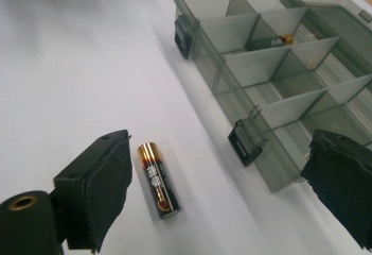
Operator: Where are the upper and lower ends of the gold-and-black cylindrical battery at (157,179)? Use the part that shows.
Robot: (146,143) and (169,216)
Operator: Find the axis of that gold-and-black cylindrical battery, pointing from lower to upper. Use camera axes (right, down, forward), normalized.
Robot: x=-0.35, y=-0.80, z=0.48
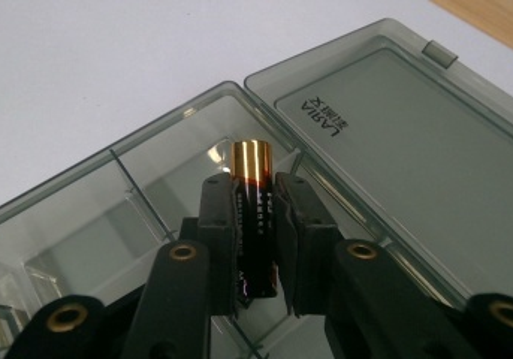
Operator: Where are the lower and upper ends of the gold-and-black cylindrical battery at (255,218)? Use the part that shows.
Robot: (257,298) and (252,141)
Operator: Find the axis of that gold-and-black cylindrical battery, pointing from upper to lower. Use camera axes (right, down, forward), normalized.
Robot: x=0.03, y=0.98, z=-0.20
